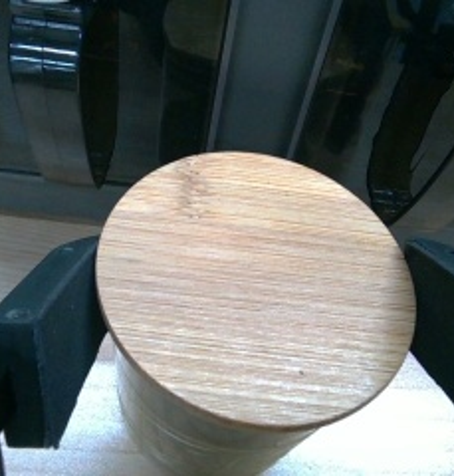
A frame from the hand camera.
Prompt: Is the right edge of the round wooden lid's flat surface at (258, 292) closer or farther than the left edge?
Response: Farther

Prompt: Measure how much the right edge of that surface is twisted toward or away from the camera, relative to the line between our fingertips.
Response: Away by 8°

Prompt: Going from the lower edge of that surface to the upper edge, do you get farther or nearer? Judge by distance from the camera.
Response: Farther

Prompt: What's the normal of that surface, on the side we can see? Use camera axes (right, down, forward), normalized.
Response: x=0.16, y=-0.62, z=-0.77

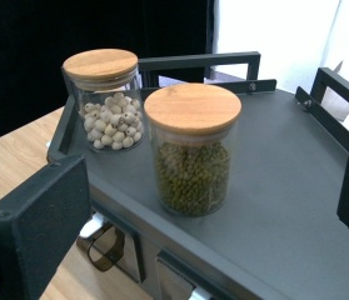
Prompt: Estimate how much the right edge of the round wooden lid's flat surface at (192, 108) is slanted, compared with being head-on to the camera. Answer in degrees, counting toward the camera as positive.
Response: 0

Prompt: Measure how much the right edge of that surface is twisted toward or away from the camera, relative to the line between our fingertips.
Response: Toward by 1°

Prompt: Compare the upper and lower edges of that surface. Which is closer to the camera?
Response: Lower

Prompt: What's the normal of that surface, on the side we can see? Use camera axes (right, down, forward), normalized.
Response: x=-0.04, y=-0.79, z=-0.61

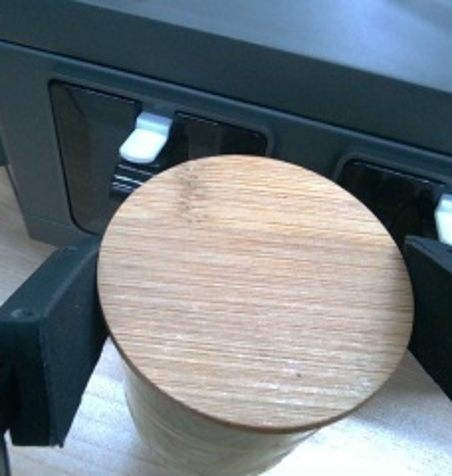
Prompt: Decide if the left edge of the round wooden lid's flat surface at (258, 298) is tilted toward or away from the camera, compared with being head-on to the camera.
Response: Toward

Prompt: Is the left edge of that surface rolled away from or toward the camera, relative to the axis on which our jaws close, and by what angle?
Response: Toward by 5°

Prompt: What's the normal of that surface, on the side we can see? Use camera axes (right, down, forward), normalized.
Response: x=0.11, y=-0.53, z=-0.84

